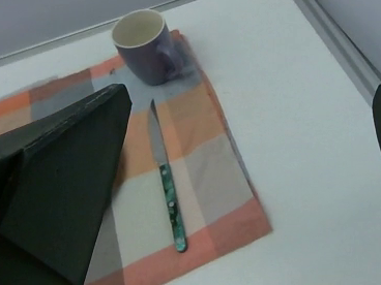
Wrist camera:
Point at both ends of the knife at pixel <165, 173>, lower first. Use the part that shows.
<184, 251> and <147, 100>
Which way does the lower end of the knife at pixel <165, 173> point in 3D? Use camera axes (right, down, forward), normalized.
x=0.26, y=0.77, z=-0.59
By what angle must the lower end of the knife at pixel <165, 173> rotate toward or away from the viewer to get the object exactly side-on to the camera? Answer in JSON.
{"turn": "away", "degrees": 34}
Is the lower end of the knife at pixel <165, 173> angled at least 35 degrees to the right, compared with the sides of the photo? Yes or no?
no
